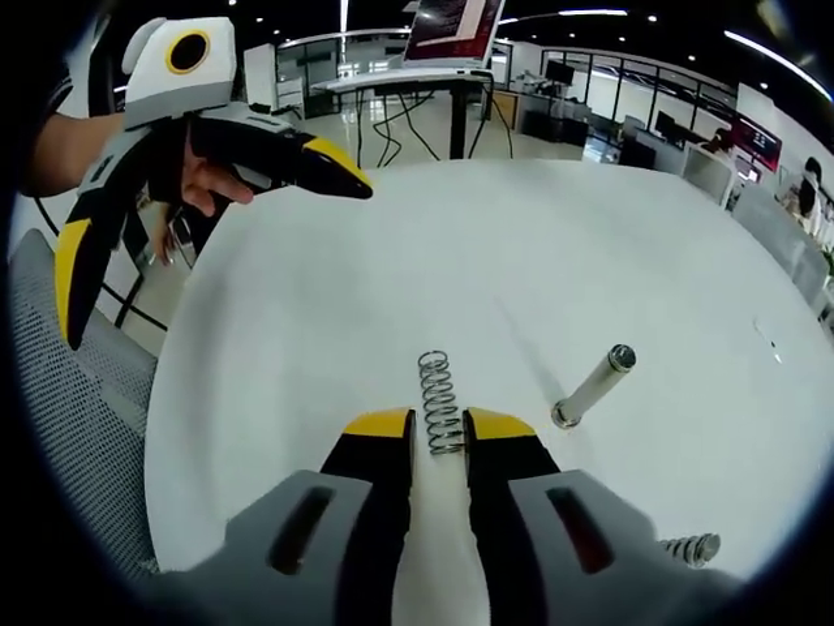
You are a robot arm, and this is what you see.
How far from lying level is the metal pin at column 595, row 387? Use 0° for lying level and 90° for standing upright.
87 degrees.
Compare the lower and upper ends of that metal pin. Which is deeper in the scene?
The lower end.
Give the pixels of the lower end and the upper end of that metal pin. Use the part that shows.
column 556, row 424 and column 630, row 348
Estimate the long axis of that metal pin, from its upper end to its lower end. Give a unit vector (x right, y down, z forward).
[0.03, 0.66, 0.75]
